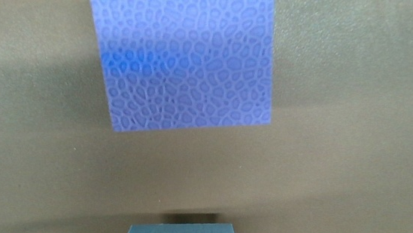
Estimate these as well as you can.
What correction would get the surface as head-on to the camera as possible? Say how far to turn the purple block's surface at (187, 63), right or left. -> turn it right by 4 deg
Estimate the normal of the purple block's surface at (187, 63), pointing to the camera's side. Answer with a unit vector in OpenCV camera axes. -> [-0.01, 0.17, -0.99]
